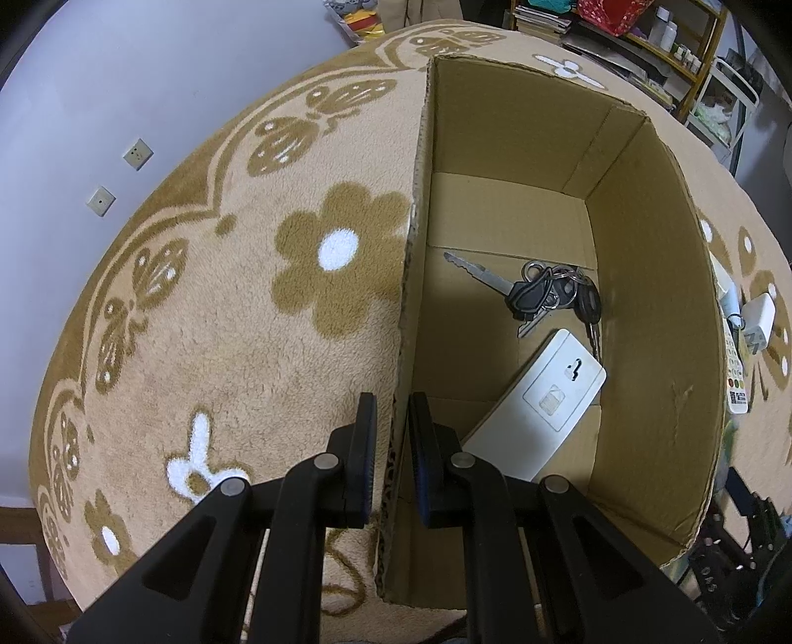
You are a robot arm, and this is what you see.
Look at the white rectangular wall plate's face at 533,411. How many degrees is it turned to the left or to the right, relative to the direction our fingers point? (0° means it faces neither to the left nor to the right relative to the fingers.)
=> 6 degrees left
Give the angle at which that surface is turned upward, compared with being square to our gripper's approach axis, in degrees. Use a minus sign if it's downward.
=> 31
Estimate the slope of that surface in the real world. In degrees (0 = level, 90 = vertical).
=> 3 degrees
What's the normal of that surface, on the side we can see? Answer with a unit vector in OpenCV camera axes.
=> (-0.06, -0.28, -0.96)
